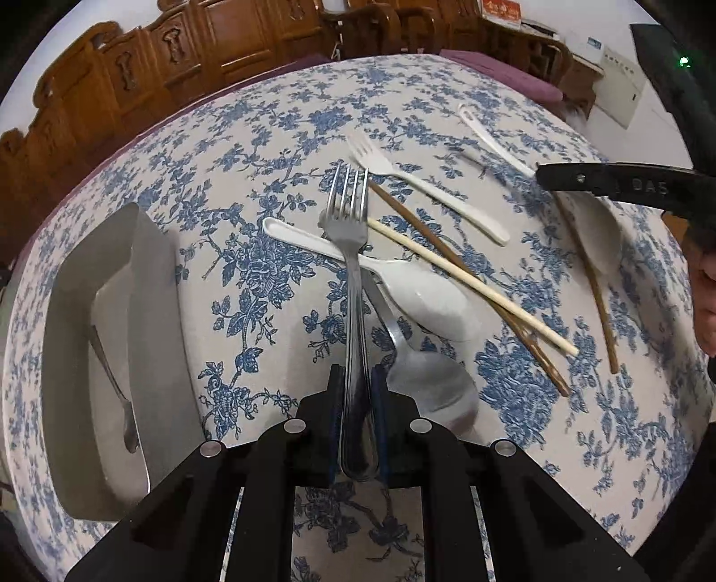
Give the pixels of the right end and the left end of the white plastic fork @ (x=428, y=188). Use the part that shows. (x=509, y=240) and (x=342, y=146)
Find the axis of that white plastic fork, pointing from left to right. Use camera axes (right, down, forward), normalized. [0.68, 0.60, -0.43]
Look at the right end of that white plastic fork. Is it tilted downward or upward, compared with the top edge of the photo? Down.
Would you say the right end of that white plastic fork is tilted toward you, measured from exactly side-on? Yes.
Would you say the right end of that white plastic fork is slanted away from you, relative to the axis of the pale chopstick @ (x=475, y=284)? No.
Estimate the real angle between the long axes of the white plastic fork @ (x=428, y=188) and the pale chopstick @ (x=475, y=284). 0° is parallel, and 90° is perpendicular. 9 deg.
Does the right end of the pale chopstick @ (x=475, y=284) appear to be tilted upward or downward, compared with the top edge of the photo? Down.
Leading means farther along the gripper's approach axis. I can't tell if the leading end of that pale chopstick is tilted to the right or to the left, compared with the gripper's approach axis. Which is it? Left.
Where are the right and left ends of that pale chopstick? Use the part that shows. (x=577, y=355) and (x=366, y=221)
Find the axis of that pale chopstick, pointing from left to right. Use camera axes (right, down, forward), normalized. [0.79, 0.52, -0.34]
